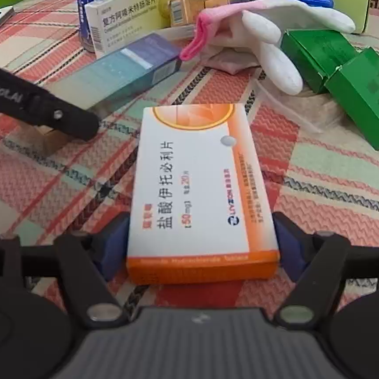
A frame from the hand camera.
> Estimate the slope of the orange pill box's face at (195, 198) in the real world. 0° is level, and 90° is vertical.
1 degree
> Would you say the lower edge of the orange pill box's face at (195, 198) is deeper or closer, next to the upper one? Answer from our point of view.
closer
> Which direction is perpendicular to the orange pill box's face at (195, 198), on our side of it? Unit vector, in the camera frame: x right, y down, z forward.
x=-0.05, y=-0.64, z=-0.77
